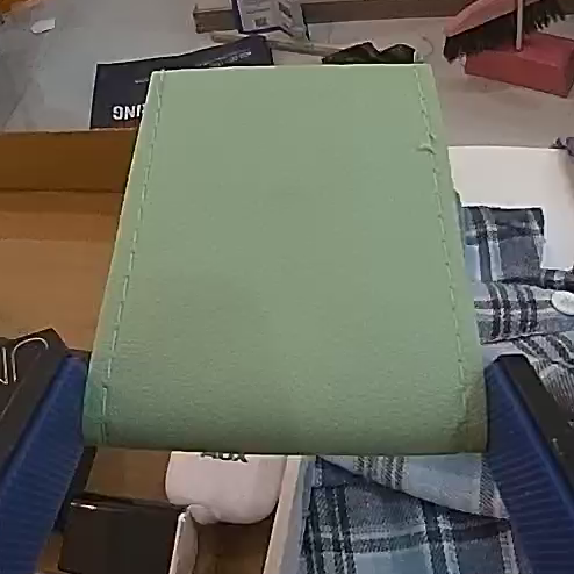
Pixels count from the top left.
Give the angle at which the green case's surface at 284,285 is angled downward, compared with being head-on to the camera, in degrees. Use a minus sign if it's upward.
-31
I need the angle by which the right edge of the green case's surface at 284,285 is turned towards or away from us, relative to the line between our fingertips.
Towards by 3°
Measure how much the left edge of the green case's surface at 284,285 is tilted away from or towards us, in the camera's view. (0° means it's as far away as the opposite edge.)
Away by 3°
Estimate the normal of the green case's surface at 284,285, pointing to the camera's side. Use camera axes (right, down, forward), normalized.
x=-0.04, y=-0.52, z=-0.85
